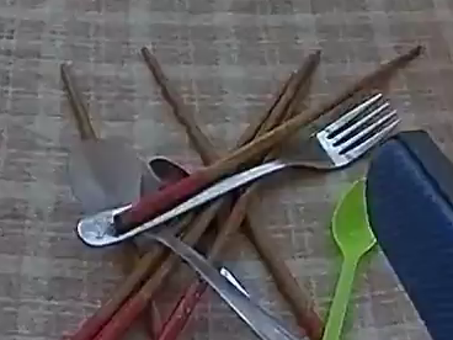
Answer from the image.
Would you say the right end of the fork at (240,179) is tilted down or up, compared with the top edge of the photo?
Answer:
up
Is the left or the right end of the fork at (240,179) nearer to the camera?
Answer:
left
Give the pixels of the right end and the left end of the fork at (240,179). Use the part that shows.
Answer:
(398,114) and (78,235)
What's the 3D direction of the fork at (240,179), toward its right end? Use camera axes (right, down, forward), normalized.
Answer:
[0.79, -0.28, 0.55]
